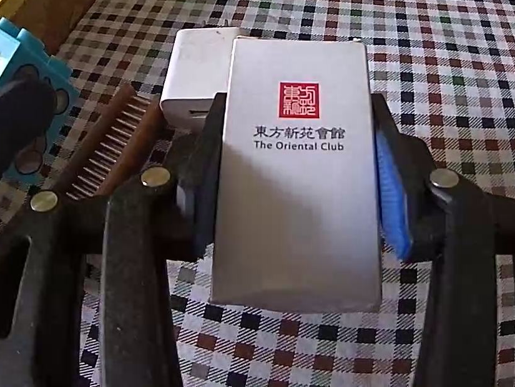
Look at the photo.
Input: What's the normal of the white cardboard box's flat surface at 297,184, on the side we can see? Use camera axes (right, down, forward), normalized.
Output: [-0.07, -0.17, -0.98]
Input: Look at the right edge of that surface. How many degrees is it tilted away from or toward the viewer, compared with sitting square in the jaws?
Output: 1 degree away from the viewer
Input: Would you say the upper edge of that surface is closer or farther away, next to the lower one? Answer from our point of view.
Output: Farther away
